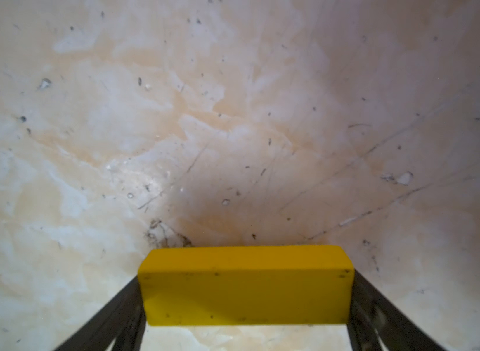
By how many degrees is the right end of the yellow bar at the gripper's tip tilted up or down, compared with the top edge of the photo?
0°

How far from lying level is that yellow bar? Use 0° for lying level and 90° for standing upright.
3°

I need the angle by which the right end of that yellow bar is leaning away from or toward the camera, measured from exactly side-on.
0°

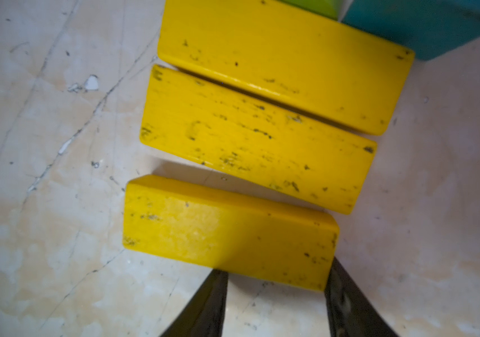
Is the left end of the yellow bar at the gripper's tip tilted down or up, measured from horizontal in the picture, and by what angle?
12° up

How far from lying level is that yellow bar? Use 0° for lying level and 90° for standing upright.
0°

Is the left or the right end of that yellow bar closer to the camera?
Right

